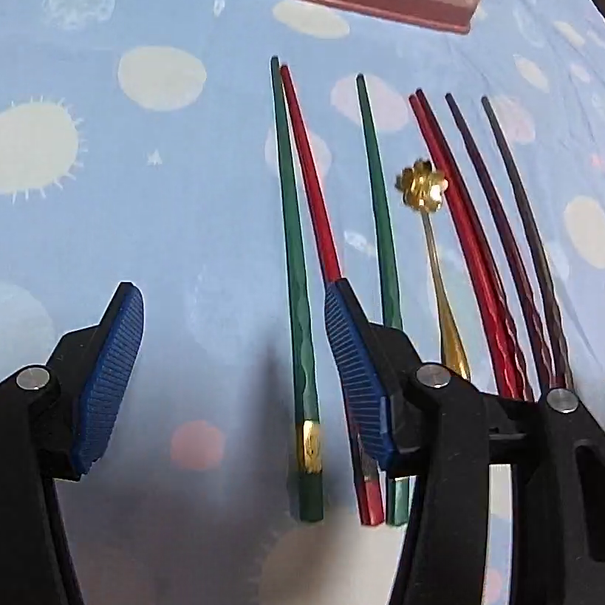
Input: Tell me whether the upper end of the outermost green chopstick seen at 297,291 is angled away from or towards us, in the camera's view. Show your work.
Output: Ends: upper 273,57; lower 310,521
Axis, lower to upper (right, down, forward): [-0.08, -0.94, 0.33]
Result: Away.
